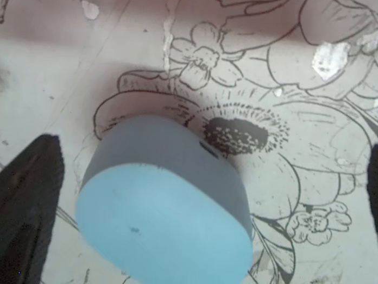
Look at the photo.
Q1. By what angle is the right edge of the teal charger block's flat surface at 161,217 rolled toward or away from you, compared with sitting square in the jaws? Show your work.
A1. Normal (right, down, forward): (-0.10, 0.67, -0.73)
Line between the fingertips: (1.00, 0.01, -0.07)
Result: toward me by 2°

